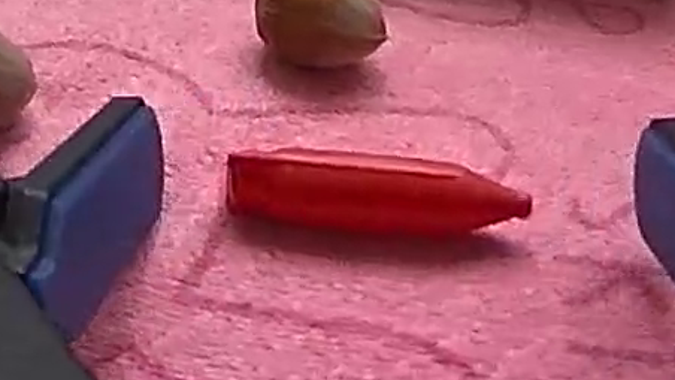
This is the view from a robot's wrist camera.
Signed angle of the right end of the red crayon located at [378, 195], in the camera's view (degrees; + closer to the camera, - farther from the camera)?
-3
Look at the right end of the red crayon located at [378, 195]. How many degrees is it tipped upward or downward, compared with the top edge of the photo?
5° downward
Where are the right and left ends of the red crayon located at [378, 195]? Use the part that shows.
[531, 206] and [225, 180]
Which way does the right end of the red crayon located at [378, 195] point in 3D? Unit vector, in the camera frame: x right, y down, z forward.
[1.00, 0.09, 0.01]
